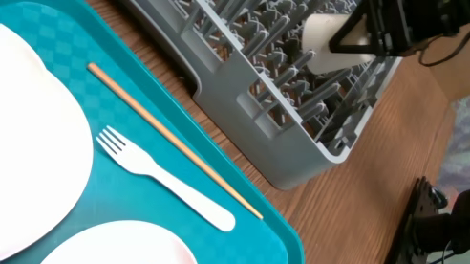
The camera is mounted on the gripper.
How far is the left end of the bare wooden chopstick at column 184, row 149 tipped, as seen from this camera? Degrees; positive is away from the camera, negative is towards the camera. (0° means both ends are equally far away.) -2
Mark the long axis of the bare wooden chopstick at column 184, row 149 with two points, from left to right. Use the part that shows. column 89, row 64 and column 262, row 218
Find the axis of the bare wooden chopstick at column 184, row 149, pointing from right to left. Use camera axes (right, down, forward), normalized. x=-0.71, y=-0.70, z=-0.10
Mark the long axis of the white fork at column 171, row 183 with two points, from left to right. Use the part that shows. column 99, row 134 and column 234, row 226
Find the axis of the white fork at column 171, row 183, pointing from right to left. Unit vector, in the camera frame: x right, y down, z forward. x=-0.76, y=-0.63, z=-0.15
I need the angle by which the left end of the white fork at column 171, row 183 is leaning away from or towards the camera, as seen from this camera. towards by 6°
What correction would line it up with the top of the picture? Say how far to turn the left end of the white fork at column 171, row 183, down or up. turn it down by 34°
